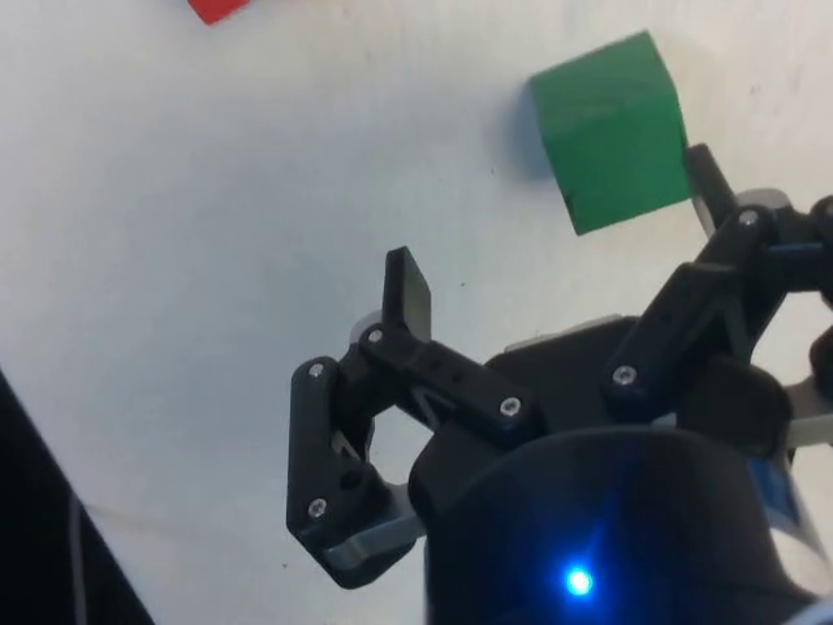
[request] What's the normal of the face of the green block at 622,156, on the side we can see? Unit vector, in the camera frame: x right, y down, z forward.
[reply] x=-0.04, y=0.64, z=-0.76
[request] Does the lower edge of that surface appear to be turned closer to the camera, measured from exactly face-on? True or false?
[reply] False
